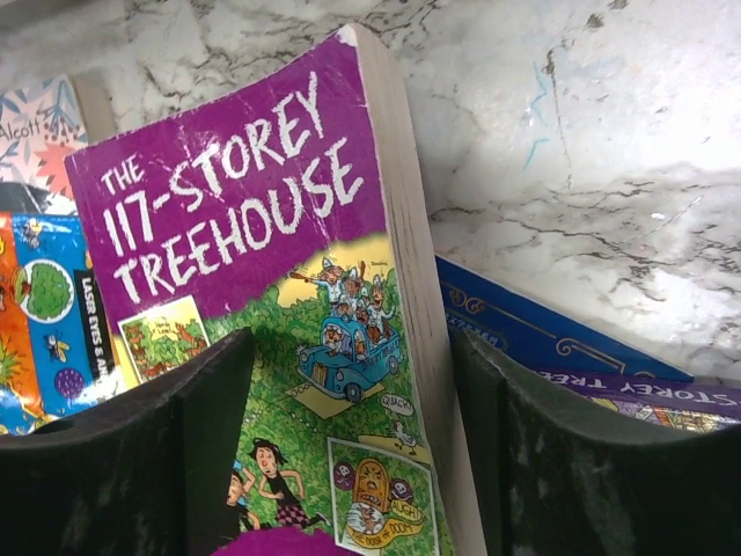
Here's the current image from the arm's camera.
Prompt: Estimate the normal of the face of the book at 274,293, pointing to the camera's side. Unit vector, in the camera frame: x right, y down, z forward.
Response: x=-0.45, y=0.16, z=-0.88

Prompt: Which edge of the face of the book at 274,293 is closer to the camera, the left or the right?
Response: The right edge.

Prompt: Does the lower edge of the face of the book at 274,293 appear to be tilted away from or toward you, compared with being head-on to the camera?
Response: Away from me.

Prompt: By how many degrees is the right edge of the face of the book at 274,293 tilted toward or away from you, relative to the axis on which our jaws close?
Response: Toward me by 26°.

